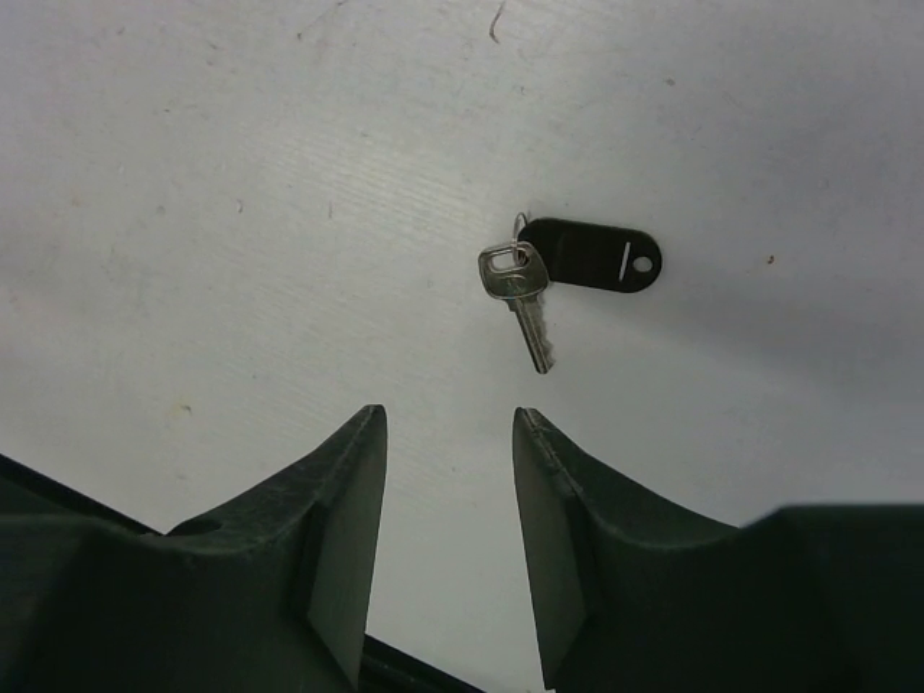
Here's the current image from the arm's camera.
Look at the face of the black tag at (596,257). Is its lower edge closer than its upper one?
No
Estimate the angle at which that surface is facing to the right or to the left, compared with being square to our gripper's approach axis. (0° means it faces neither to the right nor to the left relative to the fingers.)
To the left by 15°
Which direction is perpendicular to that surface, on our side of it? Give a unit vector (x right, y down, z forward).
x=-0.24, y=0.45, z=-0.86
